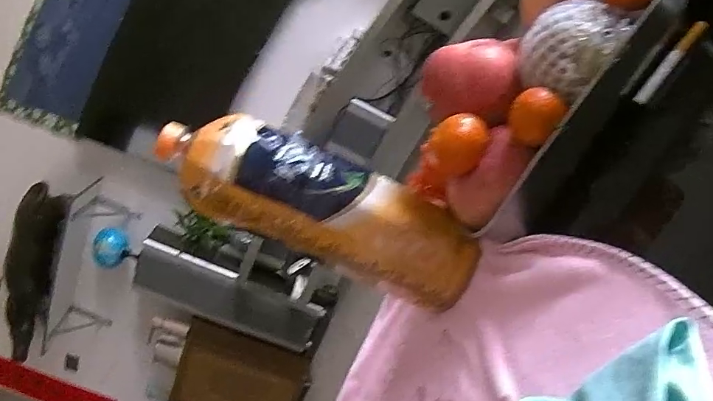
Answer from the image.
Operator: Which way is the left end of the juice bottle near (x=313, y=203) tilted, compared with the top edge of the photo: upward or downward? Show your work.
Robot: Ends: left (x=158, y=136); right (x=471, y=276)
Result: upward
